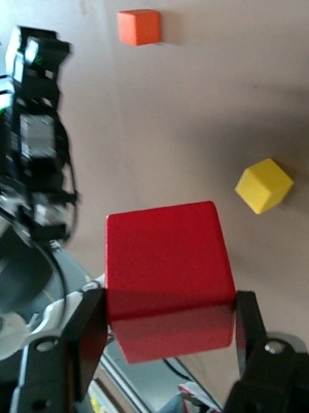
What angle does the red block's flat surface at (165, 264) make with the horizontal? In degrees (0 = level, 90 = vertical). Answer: 82°
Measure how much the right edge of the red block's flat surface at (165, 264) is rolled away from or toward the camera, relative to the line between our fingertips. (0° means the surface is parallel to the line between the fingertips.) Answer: Toward the camera by 2°
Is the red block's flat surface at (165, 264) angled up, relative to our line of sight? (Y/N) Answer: Y
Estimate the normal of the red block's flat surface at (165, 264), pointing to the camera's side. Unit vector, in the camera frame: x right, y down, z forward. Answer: [-0.11, -0.72, -0.68]
